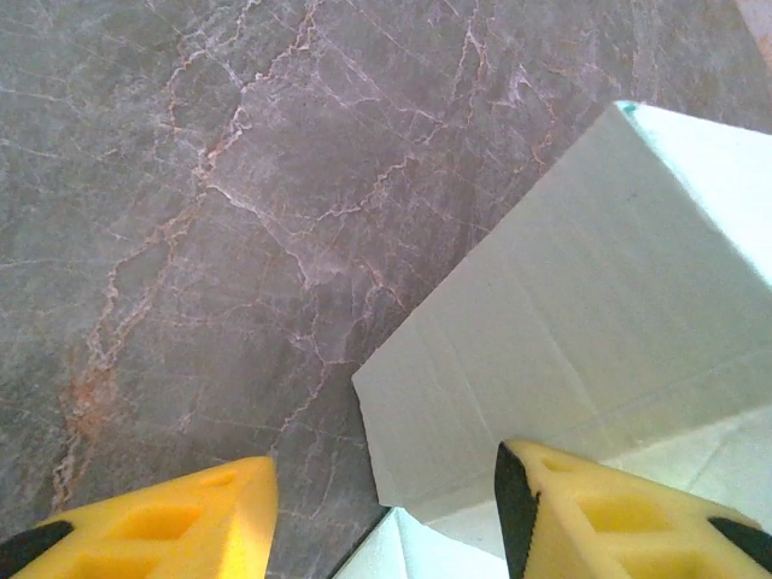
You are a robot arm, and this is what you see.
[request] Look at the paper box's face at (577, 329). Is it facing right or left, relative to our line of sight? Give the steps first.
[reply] Normal (right, down, forward): (-0.83, 0.05, -0.55)
Result: Left
